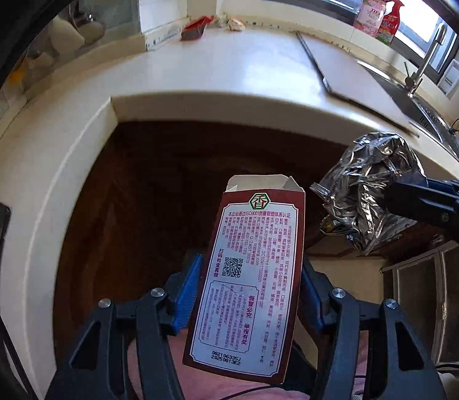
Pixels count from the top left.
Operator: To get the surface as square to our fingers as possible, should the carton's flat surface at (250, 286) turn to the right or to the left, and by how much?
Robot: Turn it to the right by 14°
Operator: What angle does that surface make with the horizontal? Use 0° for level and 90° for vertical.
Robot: 16°
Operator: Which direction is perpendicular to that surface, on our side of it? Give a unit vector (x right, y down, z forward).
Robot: [-0.23, -0.51, -0.83]
